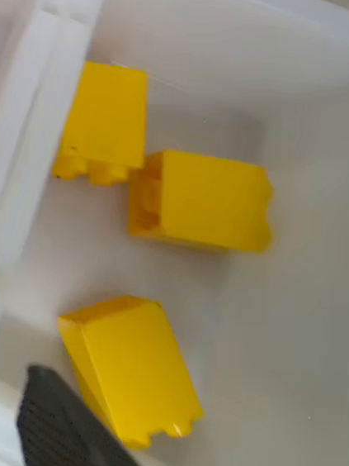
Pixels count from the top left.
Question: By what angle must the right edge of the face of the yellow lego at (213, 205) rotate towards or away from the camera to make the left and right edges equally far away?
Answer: turn it towards the camera by 29 degrees

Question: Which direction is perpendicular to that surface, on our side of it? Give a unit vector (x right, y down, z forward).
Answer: (0.44, -0.05, -0.89)

